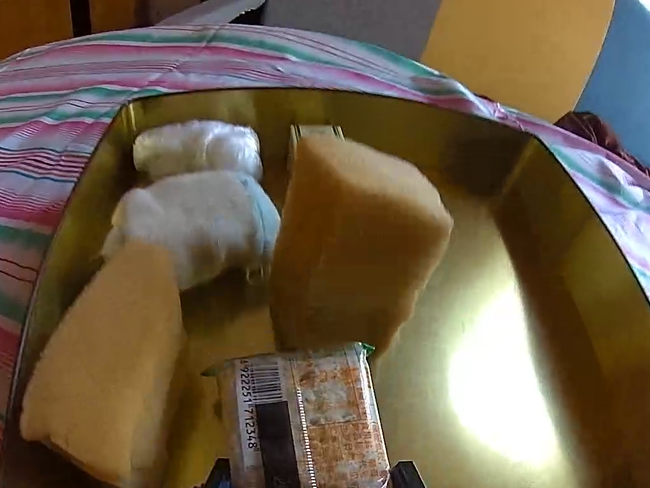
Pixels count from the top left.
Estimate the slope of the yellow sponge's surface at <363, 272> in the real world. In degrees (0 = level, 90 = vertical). 83 degrees
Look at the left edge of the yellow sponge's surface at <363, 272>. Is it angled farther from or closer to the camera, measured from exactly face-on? closer
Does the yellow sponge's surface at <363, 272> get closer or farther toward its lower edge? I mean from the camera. farther
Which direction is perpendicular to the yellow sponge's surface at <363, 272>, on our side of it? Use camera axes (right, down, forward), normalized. [0.10, 0.65, -0.75]
